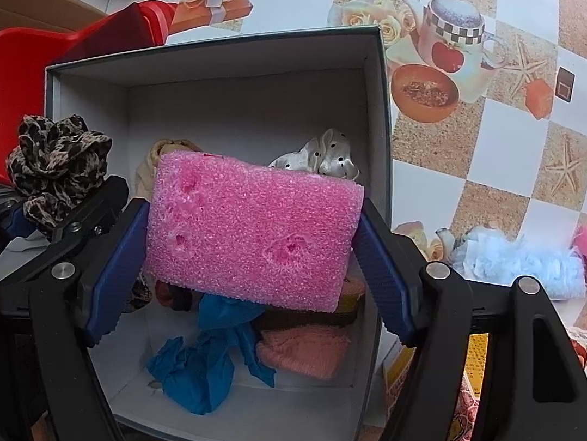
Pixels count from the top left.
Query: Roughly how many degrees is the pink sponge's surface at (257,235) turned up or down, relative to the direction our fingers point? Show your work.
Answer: Normal (right, down, forward): [0.07, 0.23, -0.97]
Fingers: [-0.12, -0.54, 0.83]
Result: up by 19°
